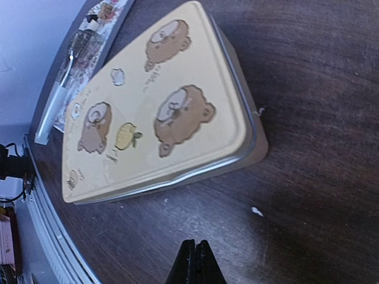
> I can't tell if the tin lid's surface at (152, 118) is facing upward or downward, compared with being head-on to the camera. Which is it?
upward
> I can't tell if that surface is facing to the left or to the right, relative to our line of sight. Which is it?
to the left
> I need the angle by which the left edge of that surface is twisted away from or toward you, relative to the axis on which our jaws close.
32° away from me
